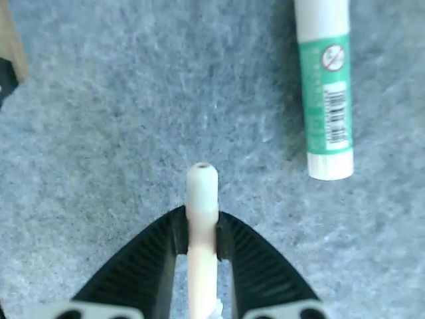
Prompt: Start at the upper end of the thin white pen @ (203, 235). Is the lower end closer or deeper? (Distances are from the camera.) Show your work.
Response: Ends: lower (203, 318); upper (202, 162)
Axis, upper to lower (right, down, forward): x=0.00, y=0.95, z=0.32
Result: deeper

